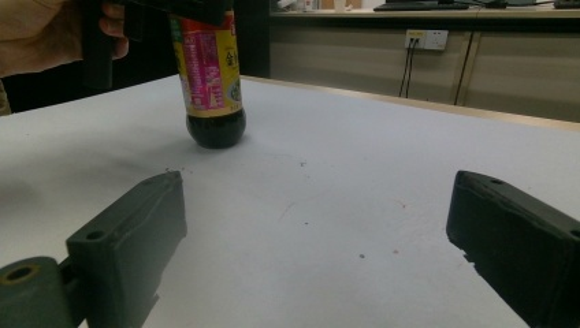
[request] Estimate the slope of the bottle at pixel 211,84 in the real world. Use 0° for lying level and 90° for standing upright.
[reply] 89 deg
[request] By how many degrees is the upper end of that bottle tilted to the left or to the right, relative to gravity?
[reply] 0 deg
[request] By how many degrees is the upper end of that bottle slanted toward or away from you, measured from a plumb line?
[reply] 0 deg
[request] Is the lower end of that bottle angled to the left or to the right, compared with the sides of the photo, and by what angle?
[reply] 9 deg right
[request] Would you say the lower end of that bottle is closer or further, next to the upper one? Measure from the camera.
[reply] Further
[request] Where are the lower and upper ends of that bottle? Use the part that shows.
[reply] 220,148 and 200,13
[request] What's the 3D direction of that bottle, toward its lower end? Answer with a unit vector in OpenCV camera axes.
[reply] (0.02, 0.87, 0.49)
